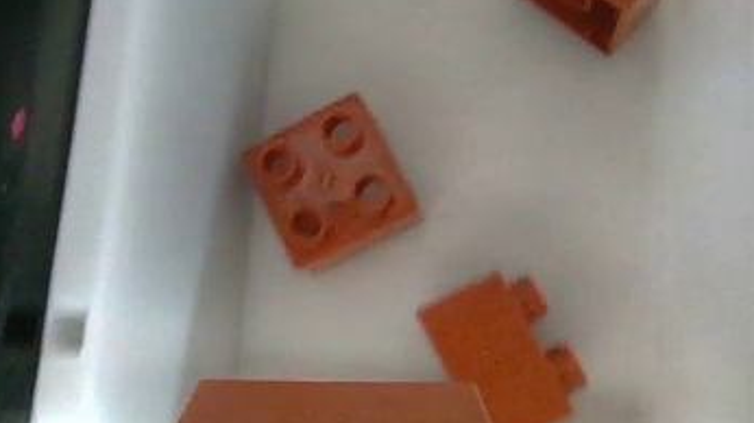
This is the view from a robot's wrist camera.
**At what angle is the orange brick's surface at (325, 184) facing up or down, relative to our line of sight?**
6 degrees up

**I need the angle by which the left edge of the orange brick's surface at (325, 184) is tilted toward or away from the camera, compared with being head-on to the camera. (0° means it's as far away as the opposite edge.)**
7 degrees away

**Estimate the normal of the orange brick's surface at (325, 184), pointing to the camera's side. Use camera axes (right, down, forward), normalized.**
(-0.07, -0.07, -1.00)

